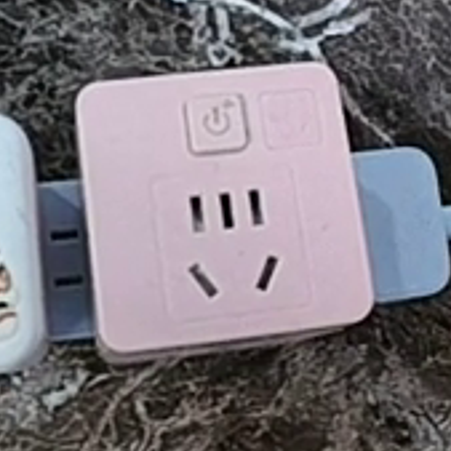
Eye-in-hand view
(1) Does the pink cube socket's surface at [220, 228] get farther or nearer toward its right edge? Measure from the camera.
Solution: farther
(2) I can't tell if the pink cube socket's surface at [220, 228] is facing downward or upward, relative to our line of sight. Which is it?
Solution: up
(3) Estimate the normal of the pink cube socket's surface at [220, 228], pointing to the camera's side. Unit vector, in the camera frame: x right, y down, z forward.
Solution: [0.15, -0.18, -0.97]
